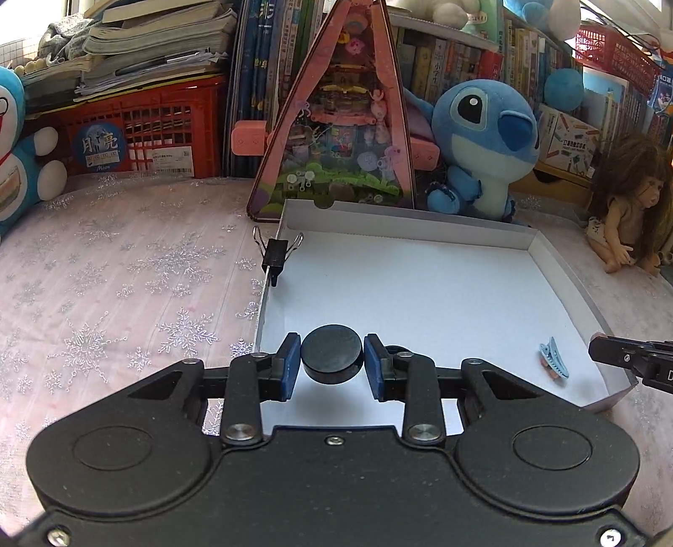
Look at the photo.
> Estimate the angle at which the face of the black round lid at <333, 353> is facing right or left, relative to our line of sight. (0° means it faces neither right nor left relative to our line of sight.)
8° left.
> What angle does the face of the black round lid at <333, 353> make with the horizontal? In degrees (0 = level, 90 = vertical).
14°.
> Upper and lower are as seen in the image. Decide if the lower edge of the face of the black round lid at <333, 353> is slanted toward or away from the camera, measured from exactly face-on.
Toward.
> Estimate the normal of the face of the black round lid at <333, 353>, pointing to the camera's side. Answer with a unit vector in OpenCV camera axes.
[-0.11, -0.73, -0.67]
